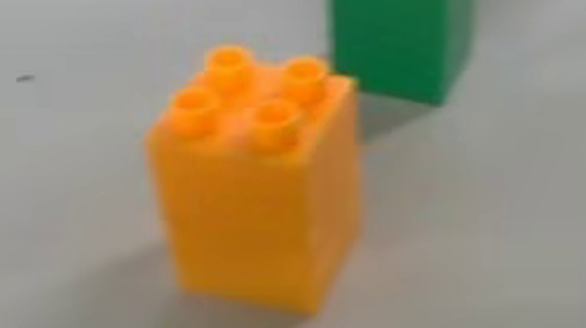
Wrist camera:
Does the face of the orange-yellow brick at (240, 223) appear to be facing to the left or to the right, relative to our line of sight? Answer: left
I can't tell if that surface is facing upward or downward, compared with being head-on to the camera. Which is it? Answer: down
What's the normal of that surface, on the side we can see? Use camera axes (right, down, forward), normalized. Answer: [-0.35, 0.50, -0.79]
